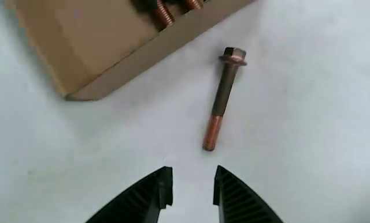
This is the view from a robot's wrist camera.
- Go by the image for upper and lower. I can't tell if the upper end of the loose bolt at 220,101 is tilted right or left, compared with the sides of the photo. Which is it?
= Right.
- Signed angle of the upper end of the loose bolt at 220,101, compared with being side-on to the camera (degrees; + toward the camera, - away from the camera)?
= 5
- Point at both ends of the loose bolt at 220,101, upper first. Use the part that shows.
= 236,47 and 206,150
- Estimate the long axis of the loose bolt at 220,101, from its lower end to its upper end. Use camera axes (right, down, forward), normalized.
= [0.24, -0.96, -0.16]
